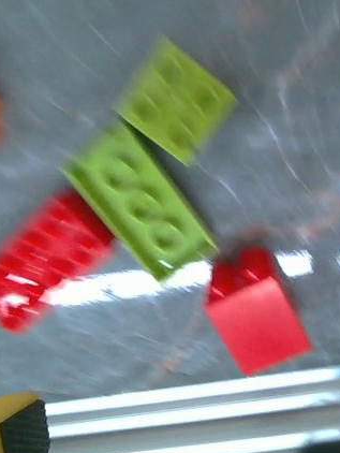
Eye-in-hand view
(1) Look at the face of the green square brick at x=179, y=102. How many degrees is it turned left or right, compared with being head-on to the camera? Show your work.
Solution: Normal (right, down, forward): [-0.16, 0.28, -0.95]
Result: 8 degrees left
